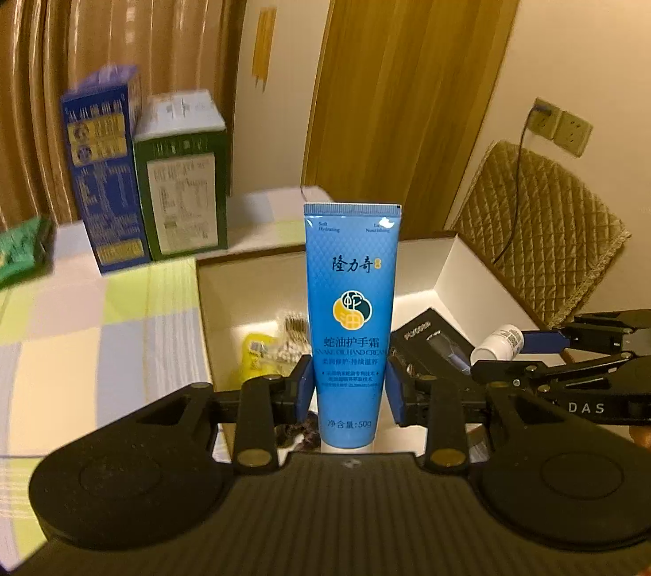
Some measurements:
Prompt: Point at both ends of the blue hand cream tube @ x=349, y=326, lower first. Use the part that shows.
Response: x=351, y=448 and x=348, y=203

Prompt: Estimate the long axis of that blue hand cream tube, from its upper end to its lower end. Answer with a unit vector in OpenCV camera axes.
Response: (0.03, 0.95, 0.31)

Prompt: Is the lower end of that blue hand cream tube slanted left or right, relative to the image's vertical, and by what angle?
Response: 1 degree right

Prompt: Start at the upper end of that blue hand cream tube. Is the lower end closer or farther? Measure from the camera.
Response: farther

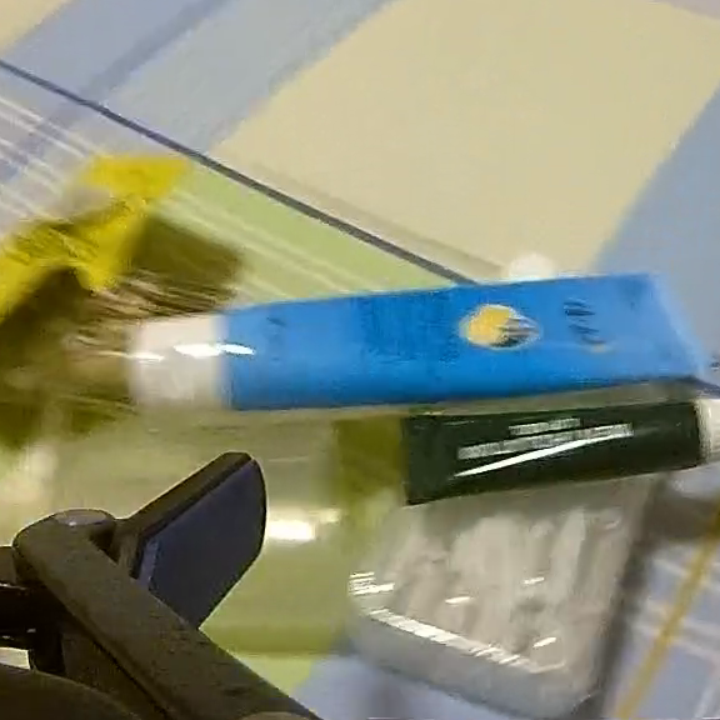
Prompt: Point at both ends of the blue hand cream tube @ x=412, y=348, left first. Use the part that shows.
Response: x=123, y=371 and x=702, y=318

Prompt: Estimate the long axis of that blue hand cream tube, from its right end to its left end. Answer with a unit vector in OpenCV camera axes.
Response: (-0.99, 0.09, -0.09)

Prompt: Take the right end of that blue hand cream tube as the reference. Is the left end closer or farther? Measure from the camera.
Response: closer

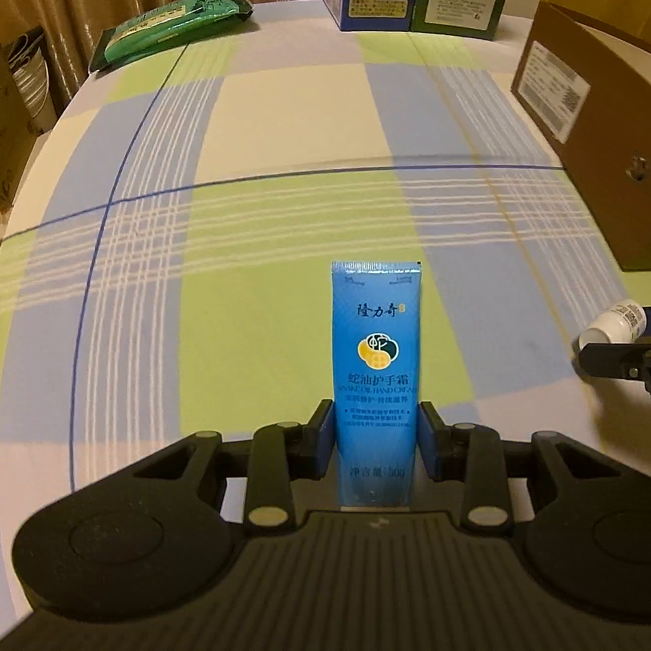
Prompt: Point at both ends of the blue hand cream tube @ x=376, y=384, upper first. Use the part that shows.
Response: x=377, y=261 and x=376, y=507

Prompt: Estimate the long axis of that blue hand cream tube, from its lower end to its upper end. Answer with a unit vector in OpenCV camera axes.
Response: (-0.01, -0.99, -0.12)

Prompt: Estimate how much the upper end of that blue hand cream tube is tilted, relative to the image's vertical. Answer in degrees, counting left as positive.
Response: 0

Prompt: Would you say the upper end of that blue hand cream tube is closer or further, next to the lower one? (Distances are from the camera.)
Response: closer

